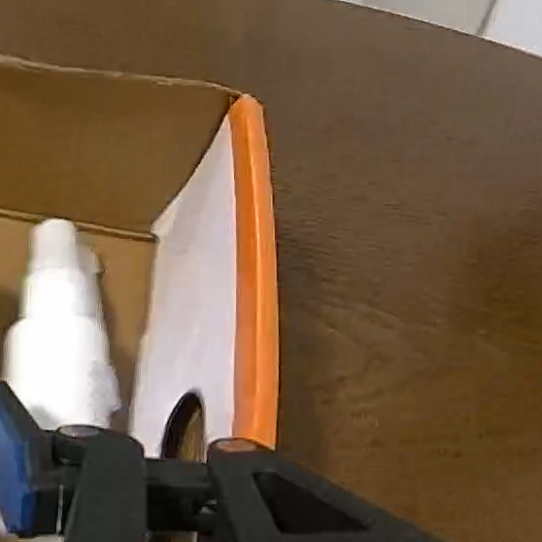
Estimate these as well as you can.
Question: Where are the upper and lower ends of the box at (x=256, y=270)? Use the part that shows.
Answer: (x=245, y=96) and (x=253, y=445)

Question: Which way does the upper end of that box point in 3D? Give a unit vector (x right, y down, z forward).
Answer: (-0.04, -0.80, 0.60)

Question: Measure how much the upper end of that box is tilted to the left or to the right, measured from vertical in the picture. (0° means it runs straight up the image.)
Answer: 1° to the left

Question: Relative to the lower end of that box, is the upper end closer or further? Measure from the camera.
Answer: further

